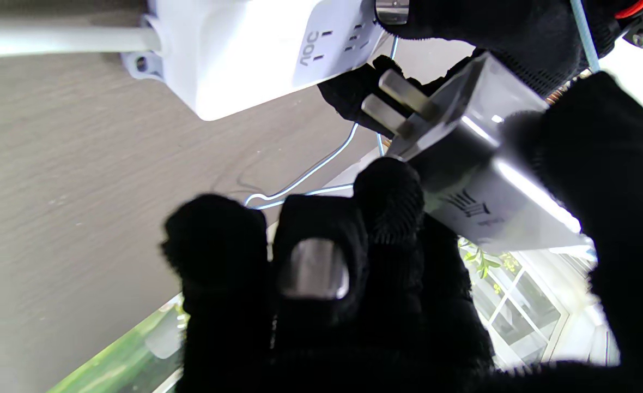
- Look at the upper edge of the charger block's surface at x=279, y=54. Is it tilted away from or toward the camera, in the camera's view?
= Toward.
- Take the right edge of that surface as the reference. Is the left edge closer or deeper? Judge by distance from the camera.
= Closer.
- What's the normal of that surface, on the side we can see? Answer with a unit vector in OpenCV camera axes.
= x=0.68, y=0.70, z=-0.22
